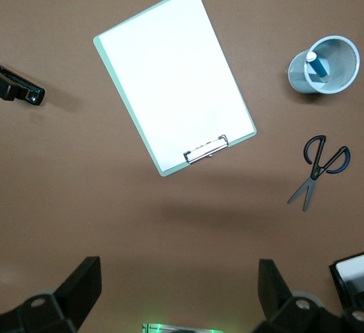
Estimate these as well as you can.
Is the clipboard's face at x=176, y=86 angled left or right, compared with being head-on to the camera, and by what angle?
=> 7° left
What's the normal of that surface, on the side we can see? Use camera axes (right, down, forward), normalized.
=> x=-0.10, y=0.17, z=-0.98
